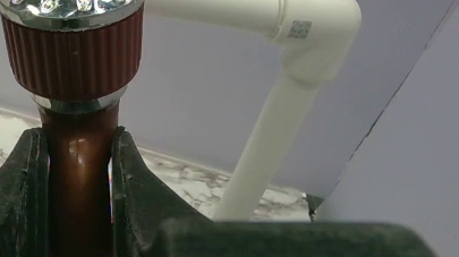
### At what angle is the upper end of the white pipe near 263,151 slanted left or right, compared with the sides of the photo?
right by 26°

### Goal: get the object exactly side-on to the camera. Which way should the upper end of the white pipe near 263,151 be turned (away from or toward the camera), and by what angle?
turn it away from the camera by 38°

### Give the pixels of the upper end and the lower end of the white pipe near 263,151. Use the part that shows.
300,77 and 227,225

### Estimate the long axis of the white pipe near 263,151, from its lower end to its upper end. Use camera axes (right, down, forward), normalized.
(0.31, -0.75, -0.58)

